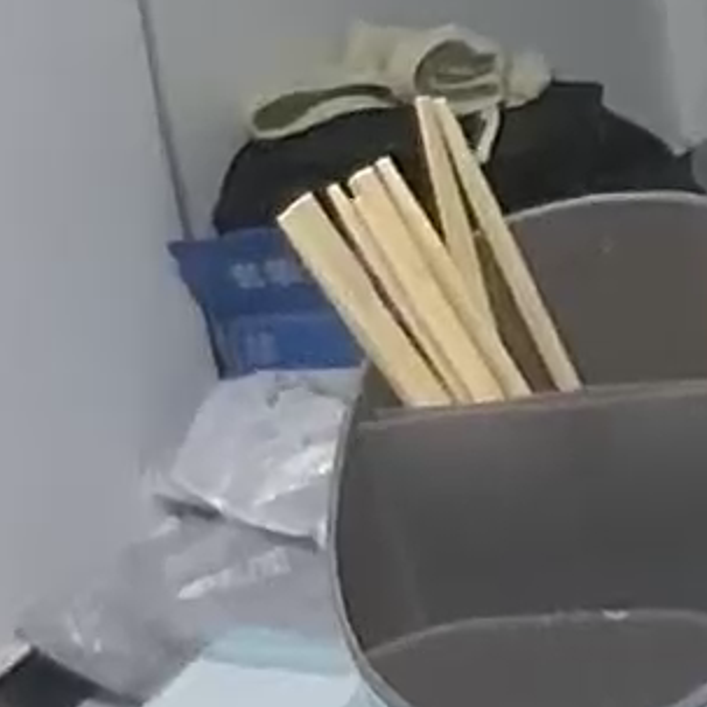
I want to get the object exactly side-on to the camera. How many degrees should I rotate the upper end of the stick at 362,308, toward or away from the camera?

turn it 3° away from the camera

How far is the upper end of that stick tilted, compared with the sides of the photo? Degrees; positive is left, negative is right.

34

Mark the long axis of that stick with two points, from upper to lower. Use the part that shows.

292,203 and 435,411

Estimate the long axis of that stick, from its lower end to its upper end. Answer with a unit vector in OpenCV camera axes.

x=-0.58, y=-0.81, z=-0.06

